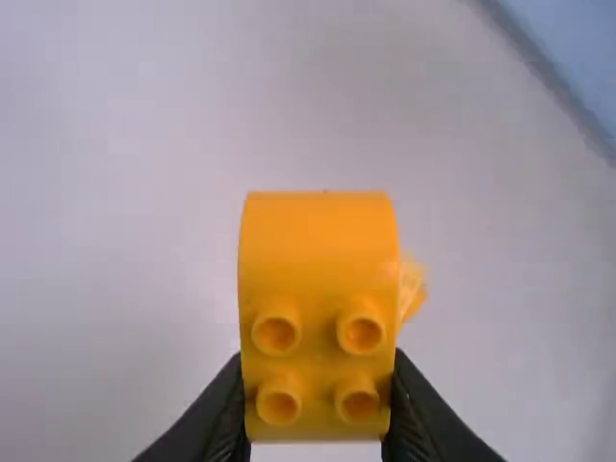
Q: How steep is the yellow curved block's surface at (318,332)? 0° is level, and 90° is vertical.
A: 33°
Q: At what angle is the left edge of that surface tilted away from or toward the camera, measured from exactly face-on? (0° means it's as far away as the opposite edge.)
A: toward by 2°
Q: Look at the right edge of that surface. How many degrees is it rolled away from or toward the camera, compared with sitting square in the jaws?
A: away by 2°
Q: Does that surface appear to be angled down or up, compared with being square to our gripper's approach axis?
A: up
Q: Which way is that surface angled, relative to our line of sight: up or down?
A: down
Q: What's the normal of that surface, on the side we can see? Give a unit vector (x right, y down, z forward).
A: (0.01, 0.18, -0.98)
